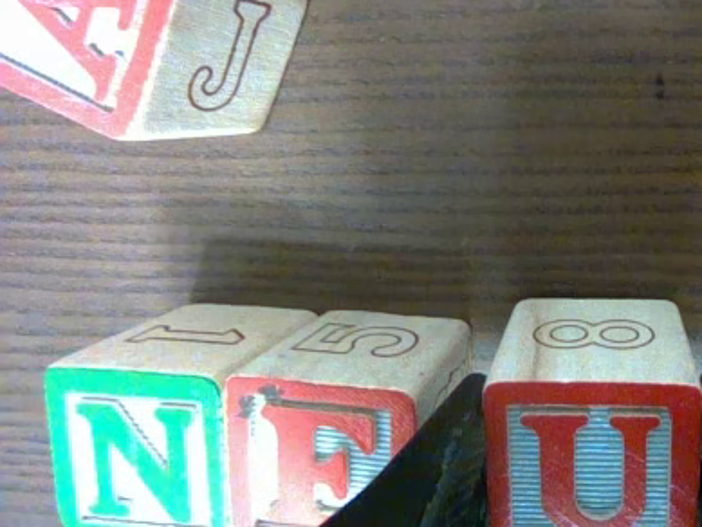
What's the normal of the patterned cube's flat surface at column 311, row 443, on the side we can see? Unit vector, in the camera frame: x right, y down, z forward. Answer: (-0.44, 0.23, -0.87)
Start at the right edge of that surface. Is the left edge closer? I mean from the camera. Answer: No.
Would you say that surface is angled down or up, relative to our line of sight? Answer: Down.
